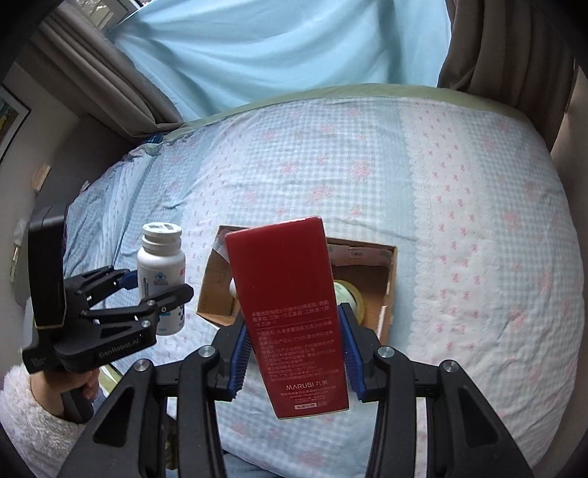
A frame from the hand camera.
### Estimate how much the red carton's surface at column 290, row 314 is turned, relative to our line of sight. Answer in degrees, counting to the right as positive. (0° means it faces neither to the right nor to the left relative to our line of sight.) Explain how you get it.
Normal (right, down, forward): x=0.04, y=0.07, z=-1.00
Result: 1

